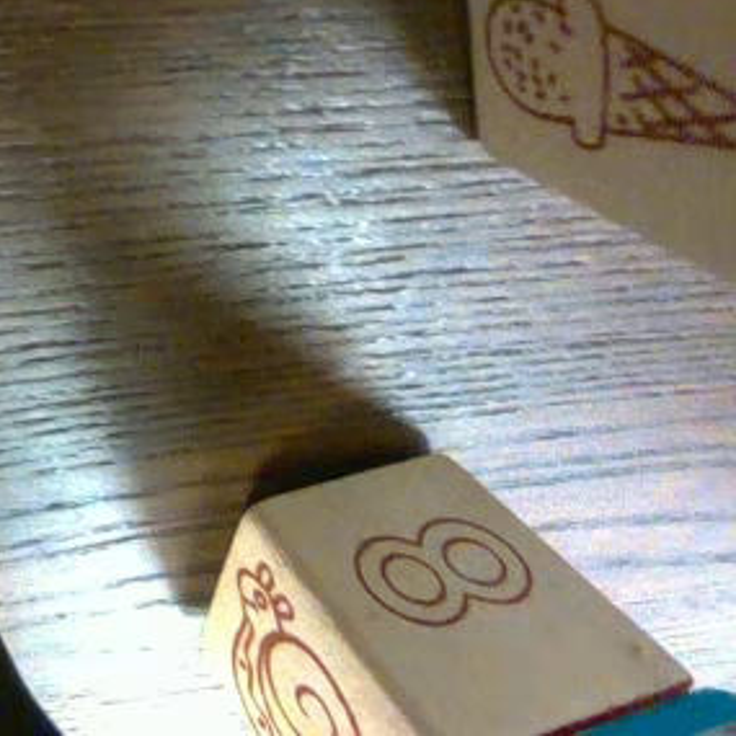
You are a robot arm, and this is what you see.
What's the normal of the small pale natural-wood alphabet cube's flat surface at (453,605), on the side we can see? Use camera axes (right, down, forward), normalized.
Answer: (0.22, -0.79, -0.58)
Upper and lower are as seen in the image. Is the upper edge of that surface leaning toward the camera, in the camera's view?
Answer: no
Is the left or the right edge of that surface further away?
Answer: the right edge
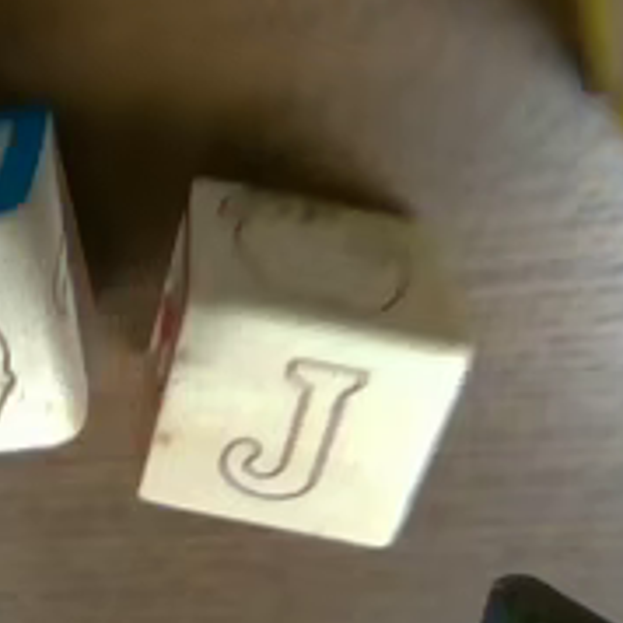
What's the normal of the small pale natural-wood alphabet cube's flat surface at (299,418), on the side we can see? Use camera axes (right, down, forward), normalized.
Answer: (0.08, 0.54, -0.84)
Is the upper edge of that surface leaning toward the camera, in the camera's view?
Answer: yes
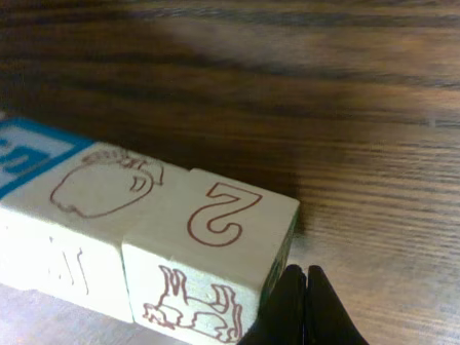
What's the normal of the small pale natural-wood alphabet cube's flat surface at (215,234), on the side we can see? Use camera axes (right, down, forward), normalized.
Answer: (0.00, -0.74, -0.67)
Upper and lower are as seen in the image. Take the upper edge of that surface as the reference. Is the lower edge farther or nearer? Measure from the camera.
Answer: nearer
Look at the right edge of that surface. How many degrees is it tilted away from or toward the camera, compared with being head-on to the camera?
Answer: toward the camera by 3 degrees
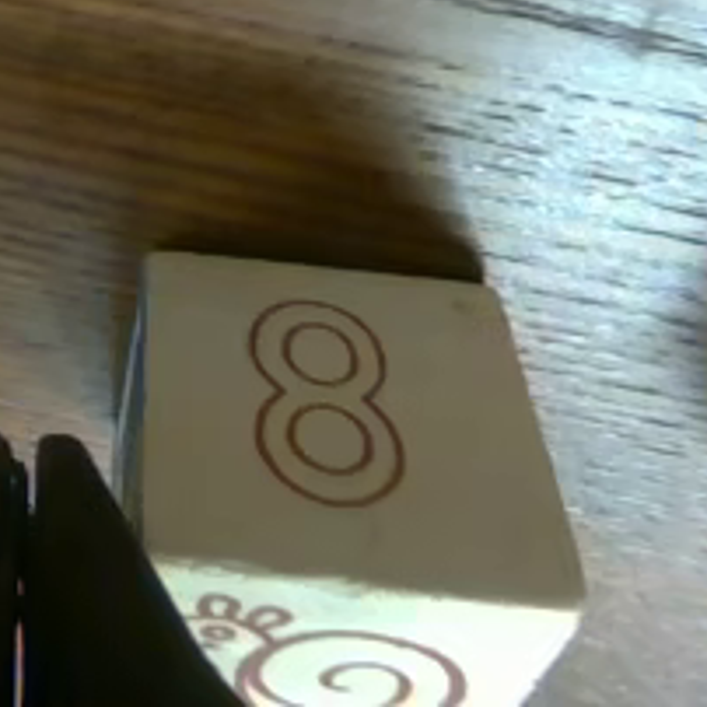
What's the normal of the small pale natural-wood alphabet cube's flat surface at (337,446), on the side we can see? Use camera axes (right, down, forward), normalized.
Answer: (0.26, -0.52, -0.81)
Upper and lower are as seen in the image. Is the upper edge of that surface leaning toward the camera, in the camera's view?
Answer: no
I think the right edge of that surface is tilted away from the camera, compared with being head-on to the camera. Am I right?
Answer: yes
